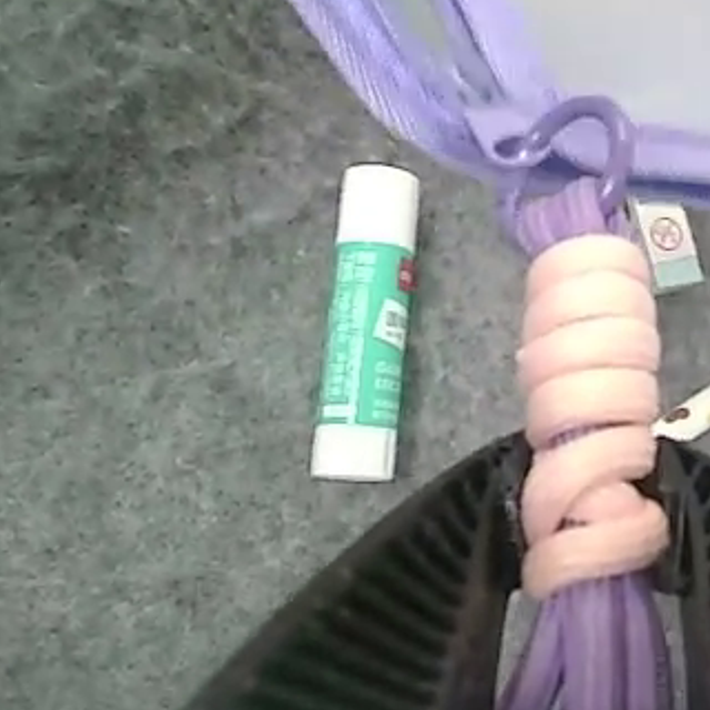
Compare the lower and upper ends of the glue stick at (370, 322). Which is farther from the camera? Upper.
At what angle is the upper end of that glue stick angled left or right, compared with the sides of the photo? 6 deg right.
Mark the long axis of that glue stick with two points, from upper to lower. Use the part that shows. (387, 165) and (352, 480)
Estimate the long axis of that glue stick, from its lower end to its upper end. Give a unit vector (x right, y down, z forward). x=0.10, y=-0.98, z=0.17
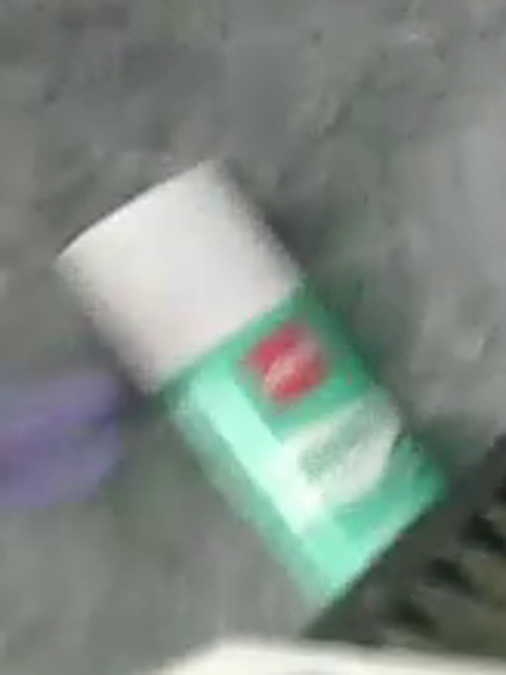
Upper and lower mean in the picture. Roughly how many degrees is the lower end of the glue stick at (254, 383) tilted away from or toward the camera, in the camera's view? 4 deg toward.
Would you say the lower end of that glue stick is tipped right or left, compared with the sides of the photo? Right.
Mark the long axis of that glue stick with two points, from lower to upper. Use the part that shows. (382, 557) and (124, 204)
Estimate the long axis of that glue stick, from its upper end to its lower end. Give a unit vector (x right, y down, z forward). x=0.56, y=0.82, z=-0.08
